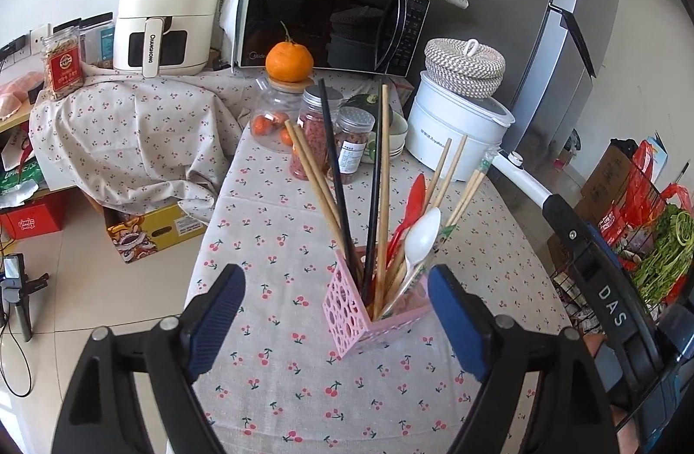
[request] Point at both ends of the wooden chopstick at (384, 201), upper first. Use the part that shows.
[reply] (384, 84) and (377, 318)
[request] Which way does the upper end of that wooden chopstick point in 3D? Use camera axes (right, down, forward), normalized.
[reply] (0.01, -0.97, -0.26)
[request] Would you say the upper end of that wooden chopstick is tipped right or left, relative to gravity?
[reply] Left.
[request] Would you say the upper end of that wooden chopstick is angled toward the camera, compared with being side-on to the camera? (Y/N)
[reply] Y
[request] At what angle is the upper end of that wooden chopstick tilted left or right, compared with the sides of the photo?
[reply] 2 deg right.
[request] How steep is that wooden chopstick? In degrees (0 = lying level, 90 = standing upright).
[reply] 55 deg.
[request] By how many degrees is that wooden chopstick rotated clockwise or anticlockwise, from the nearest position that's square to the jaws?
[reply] 0 deg.
